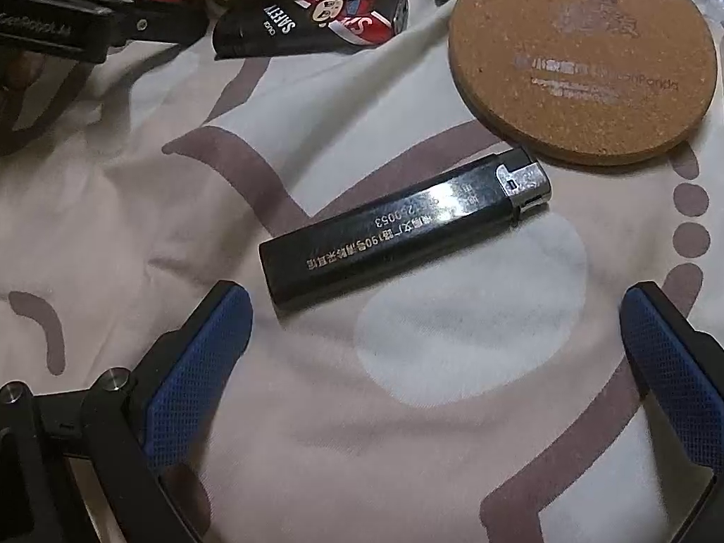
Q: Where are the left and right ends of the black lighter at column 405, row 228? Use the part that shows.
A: column 266, row 283 and column 543, row 168
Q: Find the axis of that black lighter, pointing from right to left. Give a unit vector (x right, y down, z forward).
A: [-0.92, 0.39, -0.01]
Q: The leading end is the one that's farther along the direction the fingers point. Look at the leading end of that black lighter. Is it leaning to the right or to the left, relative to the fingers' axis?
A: right
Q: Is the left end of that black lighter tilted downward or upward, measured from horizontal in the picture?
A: down
